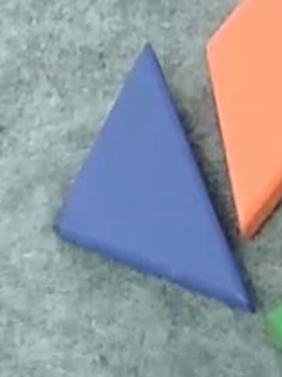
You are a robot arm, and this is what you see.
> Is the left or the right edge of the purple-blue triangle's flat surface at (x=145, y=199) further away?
The left edge
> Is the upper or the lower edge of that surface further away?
The upper edge
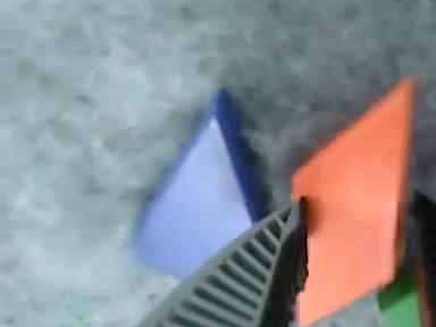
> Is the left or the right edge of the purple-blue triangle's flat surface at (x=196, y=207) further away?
The left edge
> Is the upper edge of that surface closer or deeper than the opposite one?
Closer
